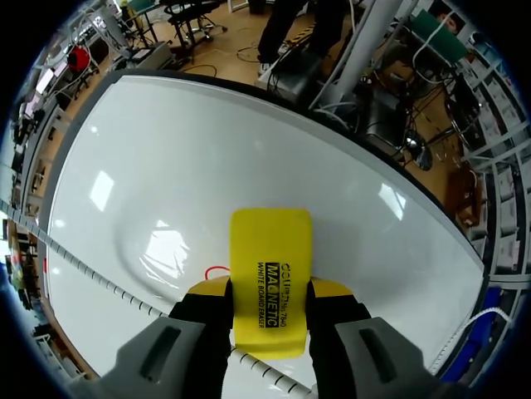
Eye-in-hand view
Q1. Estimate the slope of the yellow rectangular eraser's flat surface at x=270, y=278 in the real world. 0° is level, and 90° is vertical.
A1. 2 degrees.

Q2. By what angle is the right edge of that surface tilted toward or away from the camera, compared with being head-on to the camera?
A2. 3 degrees away.

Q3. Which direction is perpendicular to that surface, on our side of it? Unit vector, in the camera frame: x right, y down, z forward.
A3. (0.02, -0.22, -0.97)

